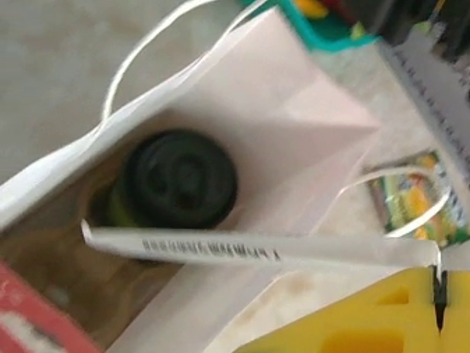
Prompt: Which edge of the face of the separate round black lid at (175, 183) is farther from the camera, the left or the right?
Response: The right edge.

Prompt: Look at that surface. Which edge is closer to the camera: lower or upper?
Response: The lower edge.

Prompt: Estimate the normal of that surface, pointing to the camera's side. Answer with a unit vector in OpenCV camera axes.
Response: [0.42, -0.30, -0.86]

